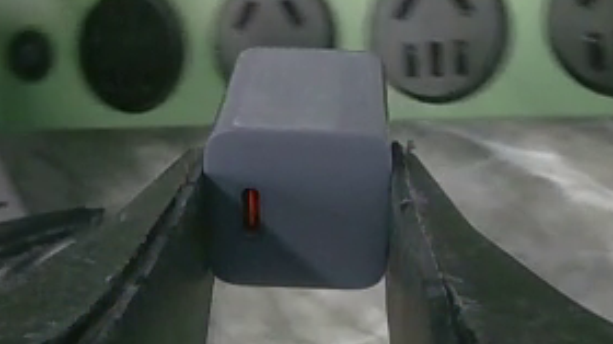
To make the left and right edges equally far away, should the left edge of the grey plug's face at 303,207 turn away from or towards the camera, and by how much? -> Turn it towards the camera by 4°
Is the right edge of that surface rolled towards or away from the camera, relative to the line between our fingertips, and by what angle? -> Towards by 2°
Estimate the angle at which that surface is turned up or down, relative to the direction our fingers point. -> Up by 27°
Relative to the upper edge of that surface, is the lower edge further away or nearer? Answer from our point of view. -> Further away
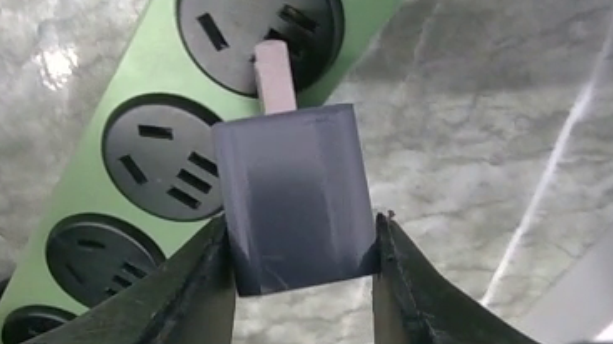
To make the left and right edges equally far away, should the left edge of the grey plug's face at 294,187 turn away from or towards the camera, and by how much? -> Turn it towards the camera by 2°
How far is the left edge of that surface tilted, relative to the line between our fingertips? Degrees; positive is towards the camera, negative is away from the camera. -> 2
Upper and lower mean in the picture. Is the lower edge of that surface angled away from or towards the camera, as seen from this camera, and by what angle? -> Towards by 5°
